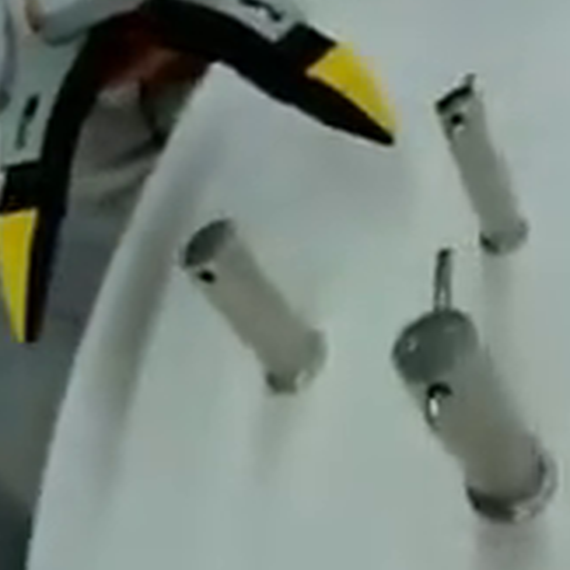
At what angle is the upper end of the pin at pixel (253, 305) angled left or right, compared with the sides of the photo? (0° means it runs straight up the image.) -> 38 degrees left
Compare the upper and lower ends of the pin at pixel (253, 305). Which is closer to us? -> upper
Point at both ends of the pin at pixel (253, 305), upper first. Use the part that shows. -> (198, 233) and (311, 377)
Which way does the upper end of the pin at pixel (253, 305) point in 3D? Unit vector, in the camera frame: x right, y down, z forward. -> [-0.50, -0.64, -0.59]
